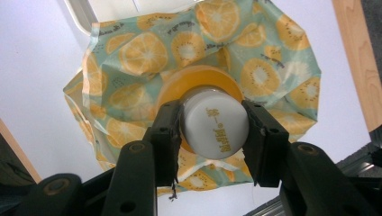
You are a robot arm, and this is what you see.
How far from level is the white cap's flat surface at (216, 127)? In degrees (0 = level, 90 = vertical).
8 degrees
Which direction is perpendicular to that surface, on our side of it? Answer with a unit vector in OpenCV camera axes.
x=0.07, y=0.06, z=-1.00
